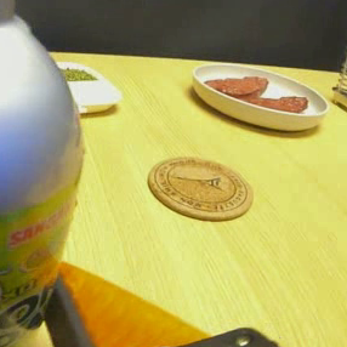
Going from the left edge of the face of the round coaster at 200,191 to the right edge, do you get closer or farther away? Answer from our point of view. Farther away
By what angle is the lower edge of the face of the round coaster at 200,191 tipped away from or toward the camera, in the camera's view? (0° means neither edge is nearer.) 55 deg toward the camera
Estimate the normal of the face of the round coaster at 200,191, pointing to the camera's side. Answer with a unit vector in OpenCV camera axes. (0.24, -0.81, -0.53)
